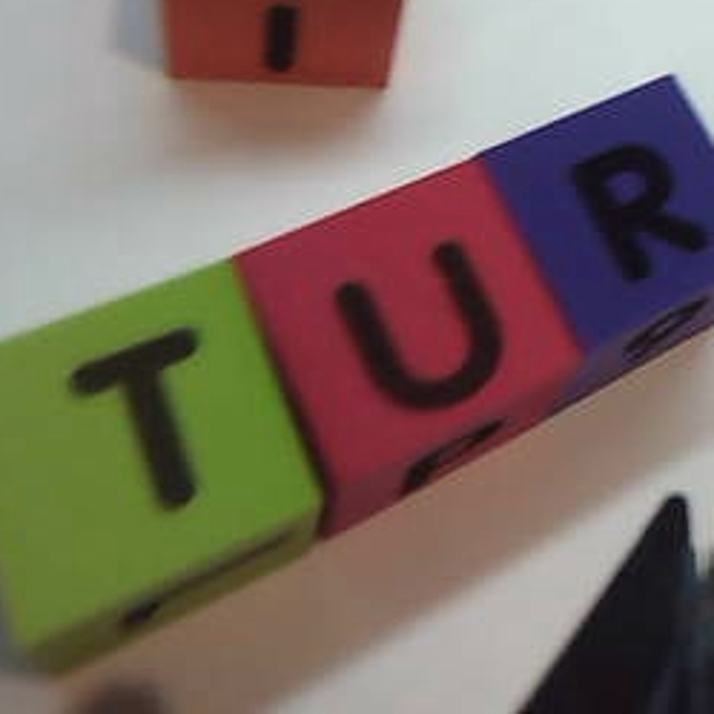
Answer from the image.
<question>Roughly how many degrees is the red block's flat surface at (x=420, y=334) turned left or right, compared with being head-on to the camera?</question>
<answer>6° right</answer>
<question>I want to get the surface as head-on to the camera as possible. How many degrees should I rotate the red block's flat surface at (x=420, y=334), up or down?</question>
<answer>turn it 18° down</answer>
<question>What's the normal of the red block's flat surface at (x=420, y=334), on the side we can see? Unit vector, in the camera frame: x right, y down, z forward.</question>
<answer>(0.05, -0.29, -0.96)</answer>
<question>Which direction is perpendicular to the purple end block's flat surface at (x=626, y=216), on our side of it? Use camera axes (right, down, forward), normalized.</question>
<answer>(0.05, -0.29, -0.95)</answer>
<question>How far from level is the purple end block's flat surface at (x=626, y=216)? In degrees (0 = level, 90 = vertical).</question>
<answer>0°</answer>
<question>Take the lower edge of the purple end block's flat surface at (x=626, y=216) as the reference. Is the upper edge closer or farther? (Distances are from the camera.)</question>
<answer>farther</answer>
